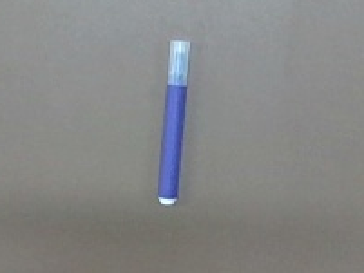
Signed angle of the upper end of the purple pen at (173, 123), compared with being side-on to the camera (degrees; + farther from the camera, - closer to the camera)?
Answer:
-2
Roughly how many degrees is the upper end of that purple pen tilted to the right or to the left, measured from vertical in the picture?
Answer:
5 deg right
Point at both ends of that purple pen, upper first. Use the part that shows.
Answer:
(180, 40) and (166, 205)
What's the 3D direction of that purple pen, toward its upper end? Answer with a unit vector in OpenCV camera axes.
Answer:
x=0.08, y=-1.00, z=-0.05
